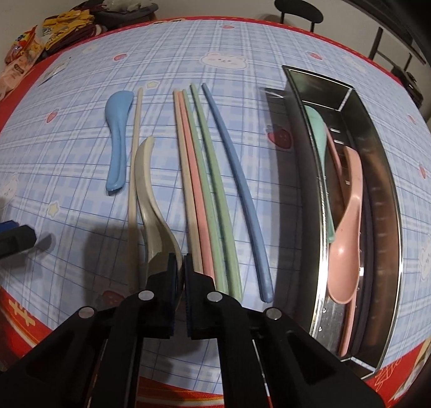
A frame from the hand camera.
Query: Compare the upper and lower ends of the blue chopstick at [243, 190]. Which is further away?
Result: The upper end.
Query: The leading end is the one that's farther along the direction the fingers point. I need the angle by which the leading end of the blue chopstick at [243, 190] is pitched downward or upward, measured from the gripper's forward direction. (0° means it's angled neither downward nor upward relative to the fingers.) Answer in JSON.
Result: {"direction": "up", "degrees": 56}
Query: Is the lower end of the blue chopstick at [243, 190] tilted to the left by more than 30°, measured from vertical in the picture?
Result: No.
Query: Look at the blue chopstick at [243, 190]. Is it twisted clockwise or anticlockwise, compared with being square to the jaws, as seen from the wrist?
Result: Anticlockwise.
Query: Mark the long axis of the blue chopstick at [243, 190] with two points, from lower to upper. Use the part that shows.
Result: [268, 303] and [203, 83]
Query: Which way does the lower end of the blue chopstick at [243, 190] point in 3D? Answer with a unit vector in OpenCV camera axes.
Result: (0.22, 0.93, -0.31)
